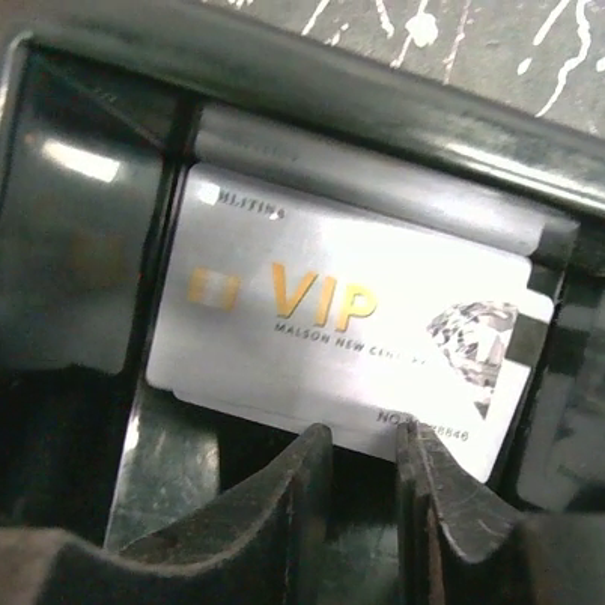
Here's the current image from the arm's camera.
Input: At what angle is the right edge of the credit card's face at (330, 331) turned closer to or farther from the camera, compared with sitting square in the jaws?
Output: 5 degrees farther.
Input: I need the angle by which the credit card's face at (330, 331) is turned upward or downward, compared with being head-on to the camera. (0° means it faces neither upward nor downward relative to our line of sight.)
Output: 10 degrees down.
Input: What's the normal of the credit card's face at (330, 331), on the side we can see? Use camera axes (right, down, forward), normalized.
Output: [-0.04, 0.13, -0.99]
